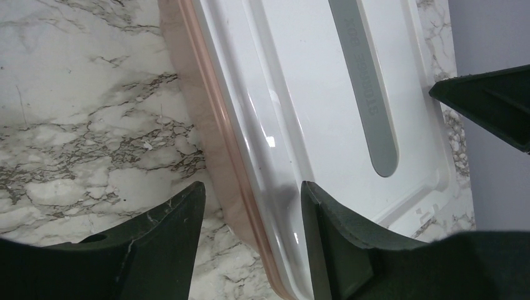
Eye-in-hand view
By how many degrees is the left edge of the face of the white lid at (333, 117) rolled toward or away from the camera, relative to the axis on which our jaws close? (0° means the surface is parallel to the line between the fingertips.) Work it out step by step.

Normal (right, down, forward): [0.50, -0.06, -0.86]
Line between the fingertips: [1.00, 0.00, 0.00]
Result: 30° toward the camera

